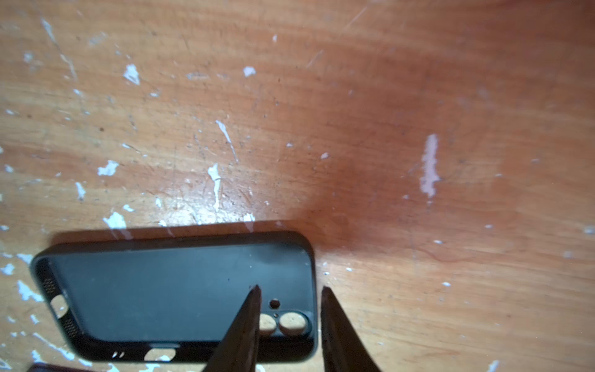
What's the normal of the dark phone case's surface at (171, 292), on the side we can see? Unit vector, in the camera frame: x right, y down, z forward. [0.00, 0.35, -0.94]
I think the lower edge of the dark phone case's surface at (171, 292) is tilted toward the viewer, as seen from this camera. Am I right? No.
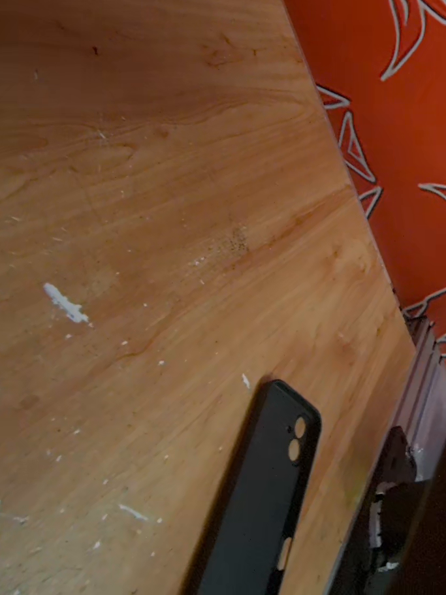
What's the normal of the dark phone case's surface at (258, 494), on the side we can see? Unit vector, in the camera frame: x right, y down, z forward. [0.75, -0.17, -0.63]
